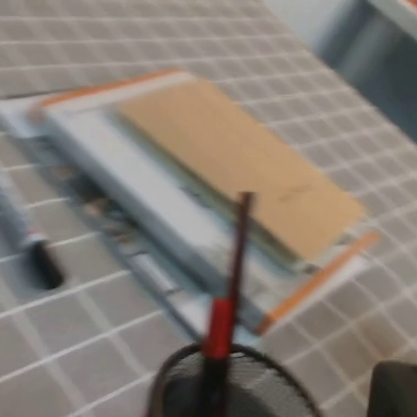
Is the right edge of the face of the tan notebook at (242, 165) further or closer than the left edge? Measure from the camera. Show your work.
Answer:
Normal (right, down, forward): x=0.42, y=-0.72, z=-0.56
Result: Further
